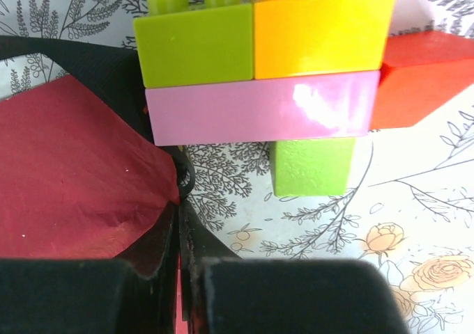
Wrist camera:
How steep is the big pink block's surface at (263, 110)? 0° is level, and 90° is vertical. 1 deg
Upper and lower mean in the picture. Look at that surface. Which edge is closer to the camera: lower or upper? upper
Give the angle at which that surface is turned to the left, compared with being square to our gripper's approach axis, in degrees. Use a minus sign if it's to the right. 8
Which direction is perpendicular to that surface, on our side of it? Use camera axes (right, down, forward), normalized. (0.02, 0.52, -0.85)
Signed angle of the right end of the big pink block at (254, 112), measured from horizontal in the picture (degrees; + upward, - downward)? 6
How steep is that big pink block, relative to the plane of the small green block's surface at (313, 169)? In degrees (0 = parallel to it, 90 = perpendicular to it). 2 deg
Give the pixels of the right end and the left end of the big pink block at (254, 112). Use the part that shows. (378, 99) and (148, 123)
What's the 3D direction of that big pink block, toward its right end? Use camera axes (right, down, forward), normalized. (1.00, -0.07, -0.02)
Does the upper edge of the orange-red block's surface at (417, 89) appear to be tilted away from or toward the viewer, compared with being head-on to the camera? toward
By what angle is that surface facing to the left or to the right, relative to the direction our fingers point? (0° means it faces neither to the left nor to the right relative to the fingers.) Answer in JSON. {"direction": "right", "degrees": 4}
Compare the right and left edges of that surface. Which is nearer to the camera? left
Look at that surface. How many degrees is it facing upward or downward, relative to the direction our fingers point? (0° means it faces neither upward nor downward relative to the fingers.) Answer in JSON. {"direction": "down", "degrees": 22}
